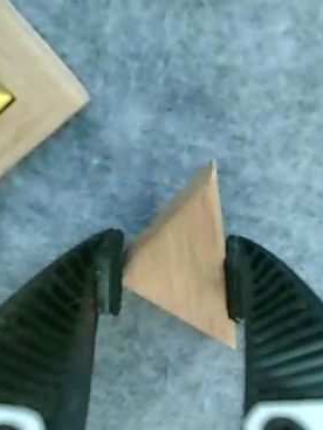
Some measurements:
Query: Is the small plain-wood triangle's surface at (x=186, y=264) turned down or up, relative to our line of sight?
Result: down
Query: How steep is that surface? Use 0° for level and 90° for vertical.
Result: 2°
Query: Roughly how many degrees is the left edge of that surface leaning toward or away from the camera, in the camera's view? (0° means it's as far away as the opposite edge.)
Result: 0°
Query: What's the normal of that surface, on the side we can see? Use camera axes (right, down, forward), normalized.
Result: x=-0.05, y=0.36, z=-0.93
